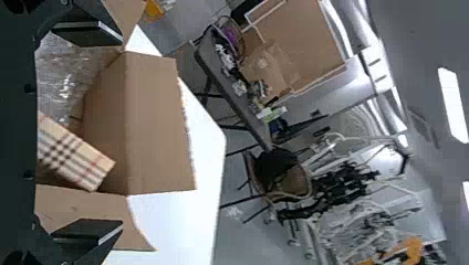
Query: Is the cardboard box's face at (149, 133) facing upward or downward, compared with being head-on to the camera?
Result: up
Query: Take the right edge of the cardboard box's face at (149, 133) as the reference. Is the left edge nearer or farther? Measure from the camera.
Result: nearer
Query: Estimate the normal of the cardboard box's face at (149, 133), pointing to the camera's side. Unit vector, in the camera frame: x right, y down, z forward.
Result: (0.65, -0.55, -0.52)
